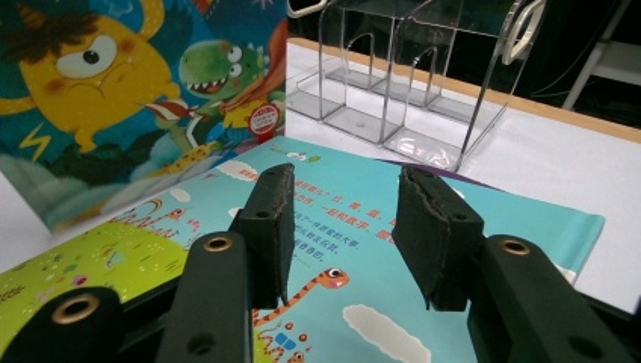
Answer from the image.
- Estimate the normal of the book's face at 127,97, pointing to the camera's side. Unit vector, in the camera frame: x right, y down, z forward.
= [0.64, 0.51, -0.58]
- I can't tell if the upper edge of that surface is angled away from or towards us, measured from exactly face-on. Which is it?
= Towards.
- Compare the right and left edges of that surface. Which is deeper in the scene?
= Right.
